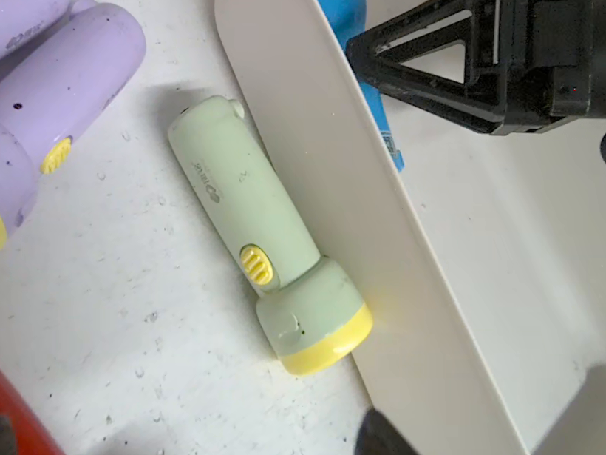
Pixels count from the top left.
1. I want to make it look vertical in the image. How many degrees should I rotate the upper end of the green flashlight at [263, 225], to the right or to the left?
turn it 30 deg right
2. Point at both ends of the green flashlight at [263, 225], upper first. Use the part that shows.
[194, 105] and [339, 359]
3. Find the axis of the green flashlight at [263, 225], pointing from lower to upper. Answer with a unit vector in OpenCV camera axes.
(-0.52, -0.85, -0.03)
